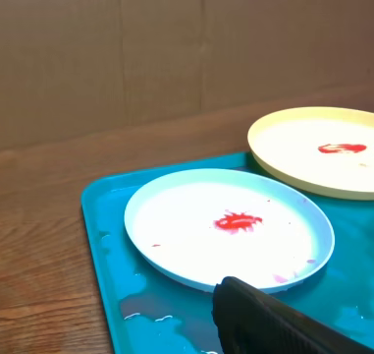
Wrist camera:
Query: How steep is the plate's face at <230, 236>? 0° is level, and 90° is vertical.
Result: 3°
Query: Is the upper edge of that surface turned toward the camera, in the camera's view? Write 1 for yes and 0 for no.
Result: 0
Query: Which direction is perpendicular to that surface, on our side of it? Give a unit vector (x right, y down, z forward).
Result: [0.03, -0.83, -0.56]
